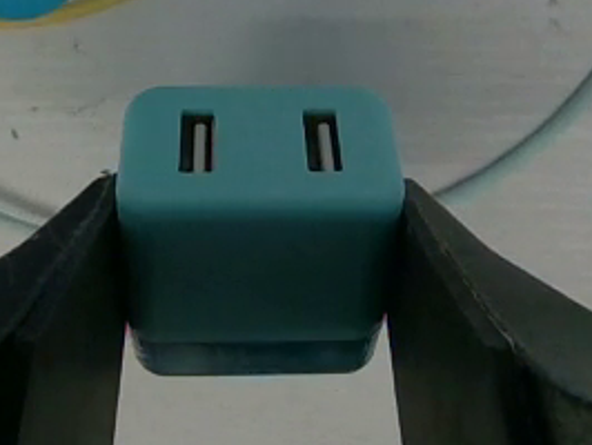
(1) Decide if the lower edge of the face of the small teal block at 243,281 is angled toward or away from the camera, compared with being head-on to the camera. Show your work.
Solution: Normal (right, down, forward): (0.08, 0.70, -0.71)
Result: Away.
